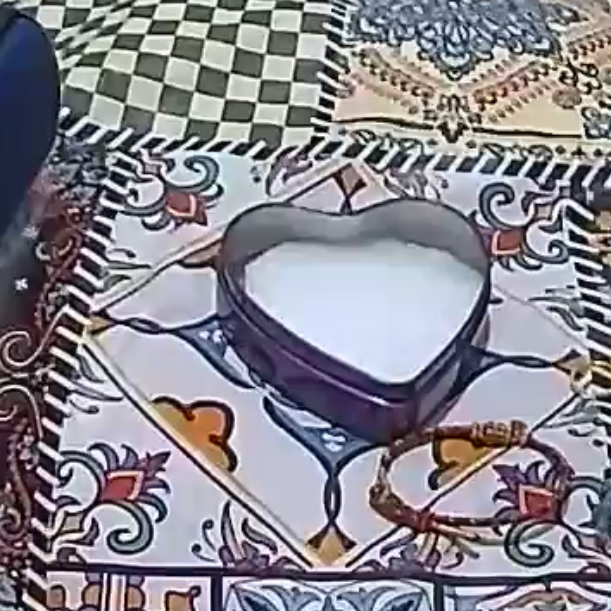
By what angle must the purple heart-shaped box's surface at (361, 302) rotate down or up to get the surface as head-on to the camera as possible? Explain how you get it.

Normal (right, down, forward): (-0.02, -0.73, -0.69)
Result: Turn it down by 47°.

